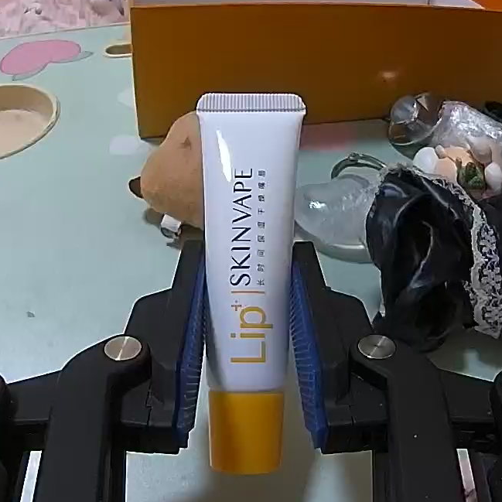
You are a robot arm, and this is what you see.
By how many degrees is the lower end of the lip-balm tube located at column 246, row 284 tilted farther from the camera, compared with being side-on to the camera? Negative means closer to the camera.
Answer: -2
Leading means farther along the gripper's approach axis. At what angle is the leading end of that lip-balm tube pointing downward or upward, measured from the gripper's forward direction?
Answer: 55 degrees upward
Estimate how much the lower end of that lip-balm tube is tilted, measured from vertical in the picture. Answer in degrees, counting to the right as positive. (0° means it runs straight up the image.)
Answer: 0
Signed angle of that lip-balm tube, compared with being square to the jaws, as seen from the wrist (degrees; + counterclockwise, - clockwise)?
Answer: 0
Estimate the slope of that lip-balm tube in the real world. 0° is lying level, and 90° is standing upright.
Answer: 37 degrees
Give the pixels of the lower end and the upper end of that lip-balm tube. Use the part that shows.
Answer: column 247, row 473 and column 245, row 93
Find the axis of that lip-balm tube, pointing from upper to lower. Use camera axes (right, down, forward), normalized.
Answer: x=0.01, y=1.00, z=-0.10
